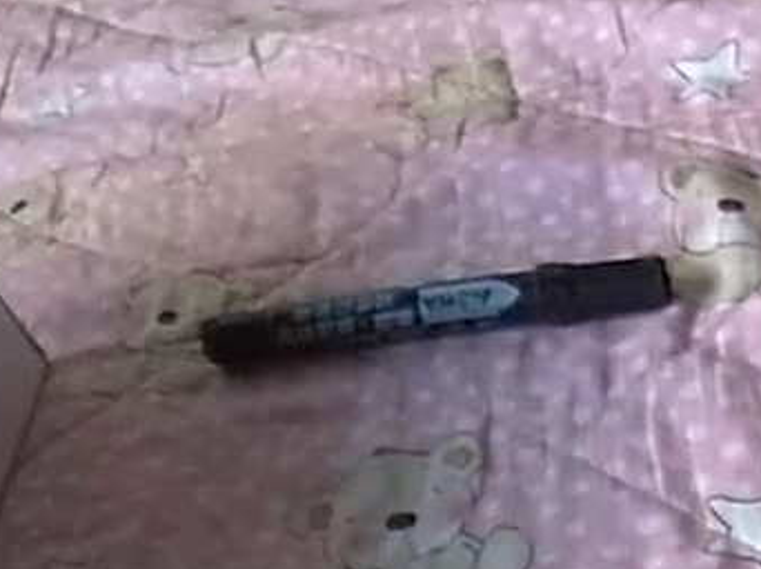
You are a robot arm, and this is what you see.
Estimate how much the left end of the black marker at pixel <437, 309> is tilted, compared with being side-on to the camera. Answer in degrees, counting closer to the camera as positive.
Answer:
-19
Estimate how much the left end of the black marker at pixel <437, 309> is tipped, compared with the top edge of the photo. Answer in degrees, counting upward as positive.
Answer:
-8
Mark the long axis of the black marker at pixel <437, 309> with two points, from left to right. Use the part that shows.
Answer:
<202, 347> and <672, 280>
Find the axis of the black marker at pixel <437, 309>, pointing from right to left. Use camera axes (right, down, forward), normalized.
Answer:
x=-0.92, y=0.17, z=0.35
